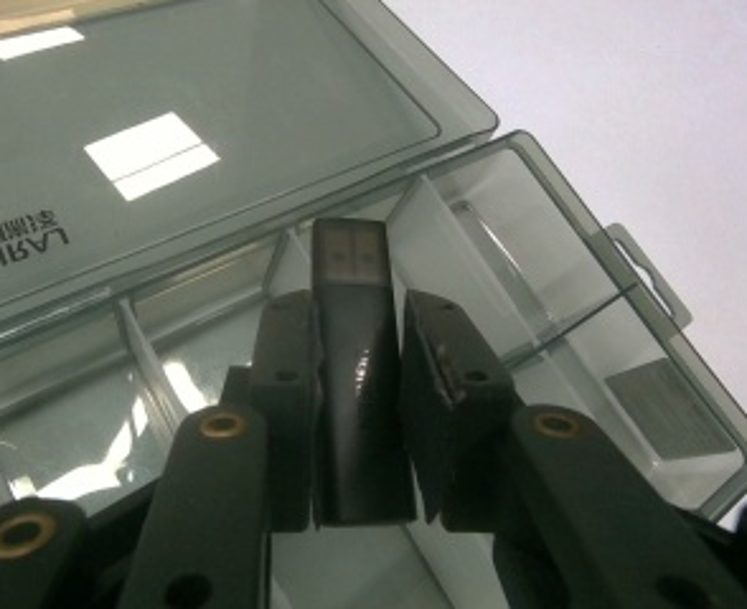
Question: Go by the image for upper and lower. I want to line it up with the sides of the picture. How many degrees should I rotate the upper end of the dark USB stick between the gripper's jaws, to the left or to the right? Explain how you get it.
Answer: Ends: upper (354,217); lower (364,524)
Result: Turn it right by 2°.

